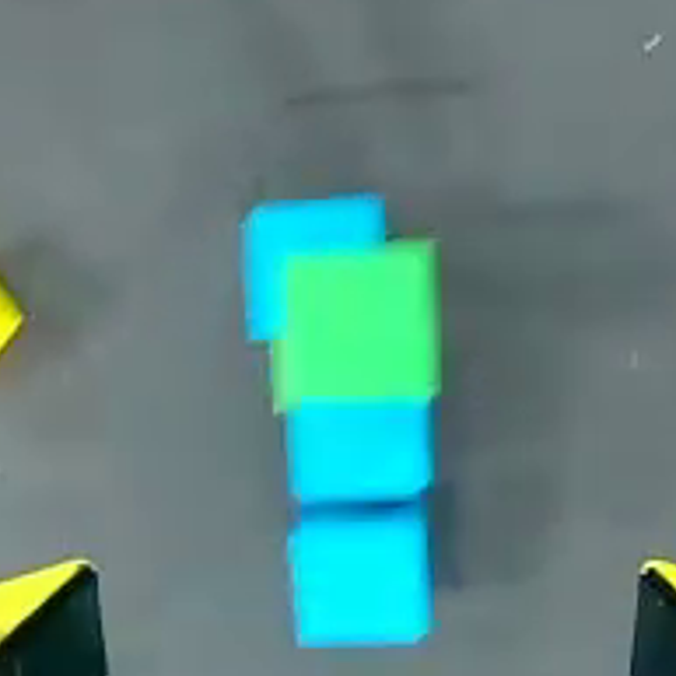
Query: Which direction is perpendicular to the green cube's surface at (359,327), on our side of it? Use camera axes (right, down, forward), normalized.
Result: (-0.12, 0.03, -0.99)
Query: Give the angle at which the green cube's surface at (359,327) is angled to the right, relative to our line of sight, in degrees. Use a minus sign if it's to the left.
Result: -6
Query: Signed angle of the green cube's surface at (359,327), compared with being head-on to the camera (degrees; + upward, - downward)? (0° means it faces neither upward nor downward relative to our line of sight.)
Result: -1
